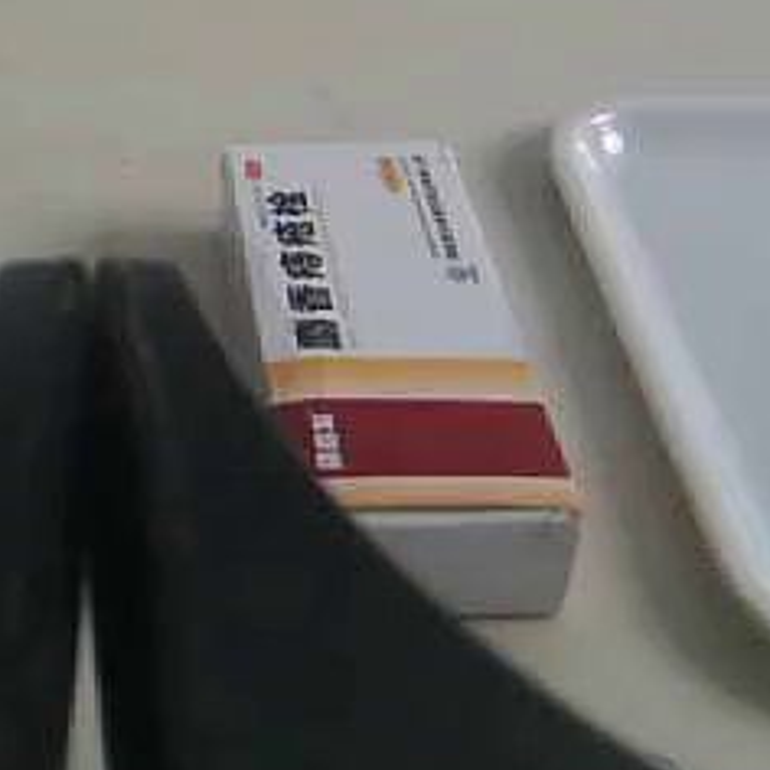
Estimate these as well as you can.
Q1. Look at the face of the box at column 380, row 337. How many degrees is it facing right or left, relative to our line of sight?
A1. 8 deg right

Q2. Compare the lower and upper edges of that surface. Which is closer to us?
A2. lower

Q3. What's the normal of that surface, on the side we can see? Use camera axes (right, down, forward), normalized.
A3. x=0.10, y=-0.73, z=-0.67

